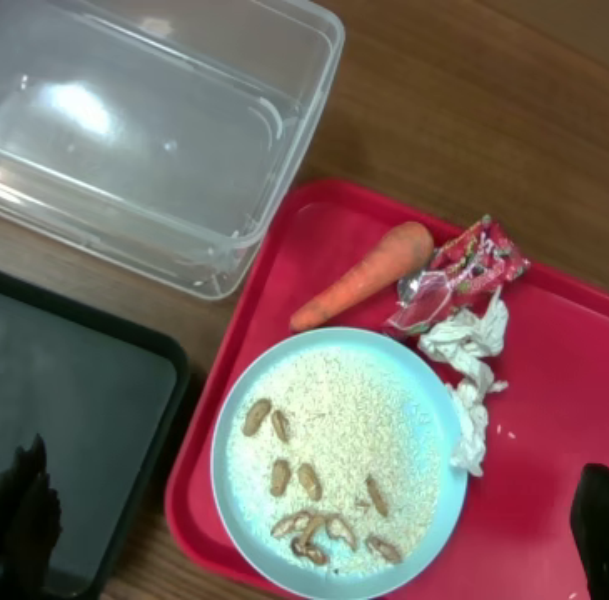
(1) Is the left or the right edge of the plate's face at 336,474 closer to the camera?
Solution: left
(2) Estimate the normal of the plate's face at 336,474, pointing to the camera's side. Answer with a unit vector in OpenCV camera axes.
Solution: [0.18, -0.24, -0.95]
